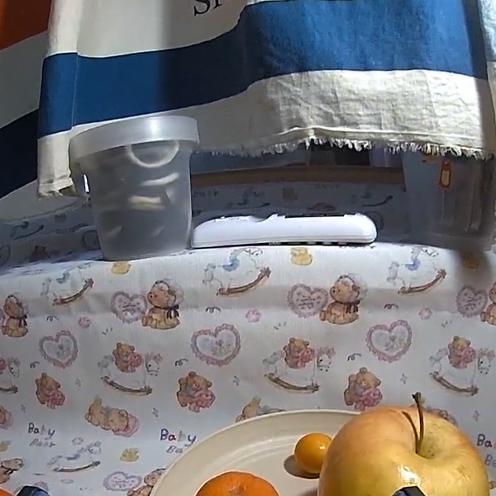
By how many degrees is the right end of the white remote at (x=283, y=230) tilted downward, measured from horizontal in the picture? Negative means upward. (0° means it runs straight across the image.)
-2
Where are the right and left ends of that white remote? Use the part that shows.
(x=376, y=230) and (x=190, y=235)
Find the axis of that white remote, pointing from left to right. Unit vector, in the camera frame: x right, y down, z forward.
[0.98, -0.05, -0.22]
